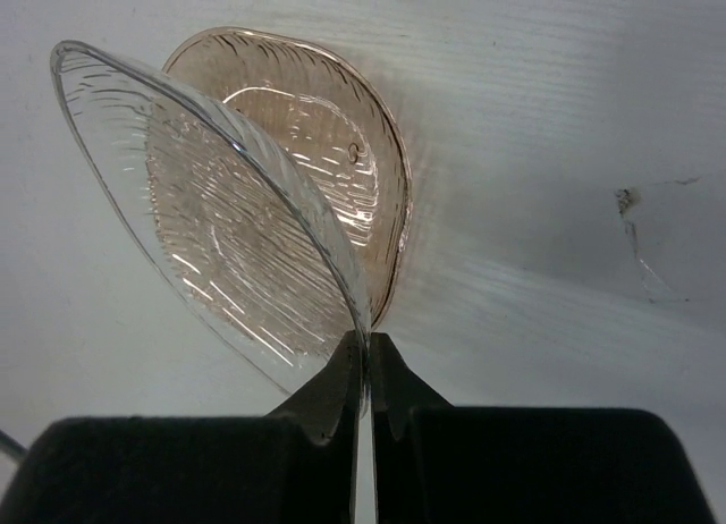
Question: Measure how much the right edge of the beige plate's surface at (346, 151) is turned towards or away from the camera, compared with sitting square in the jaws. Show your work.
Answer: Normal (right, down, forward): (-0.35, 0.36, -0.86)
Line between the fingertips: (1.00, -0.01, -0.01)
Result: Towards by 20°

